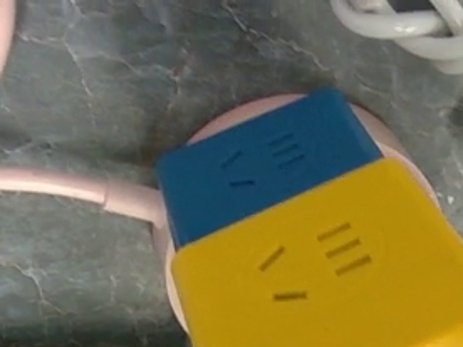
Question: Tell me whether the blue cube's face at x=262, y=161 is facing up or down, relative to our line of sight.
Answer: up

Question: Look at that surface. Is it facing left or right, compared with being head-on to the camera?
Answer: left

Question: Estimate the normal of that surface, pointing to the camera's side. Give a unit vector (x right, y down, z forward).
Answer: x=-0.34, y=-0.78, z=-0.53

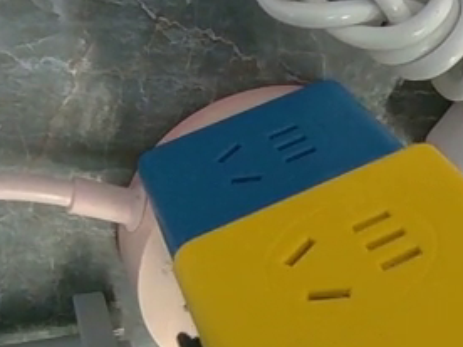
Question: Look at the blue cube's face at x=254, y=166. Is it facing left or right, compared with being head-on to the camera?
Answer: left

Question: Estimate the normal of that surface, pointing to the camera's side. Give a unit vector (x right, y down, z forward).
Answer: x=-0.35, y=-0.76, z=-0.55

